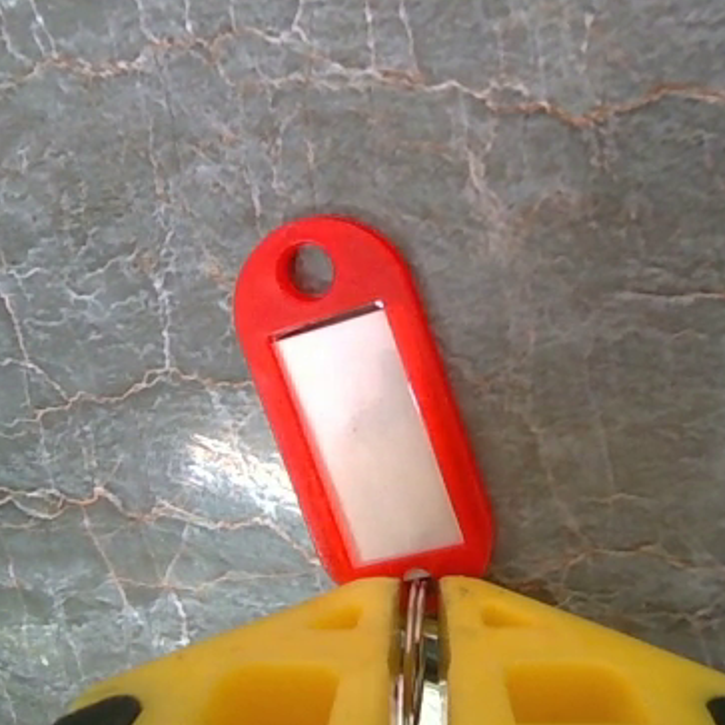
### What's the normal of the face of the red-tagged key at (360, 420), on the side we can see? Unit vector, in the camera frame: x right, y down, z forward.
[-0.33, 0.22, -0.92]

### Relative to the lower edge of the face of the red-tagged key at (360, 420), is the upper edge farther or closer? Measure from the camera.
Closer

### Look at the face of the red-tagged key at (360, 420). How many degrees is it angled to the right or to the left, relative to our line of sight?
20° left

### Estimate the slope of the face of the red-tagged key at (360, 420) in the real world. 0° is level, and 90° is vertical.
2°

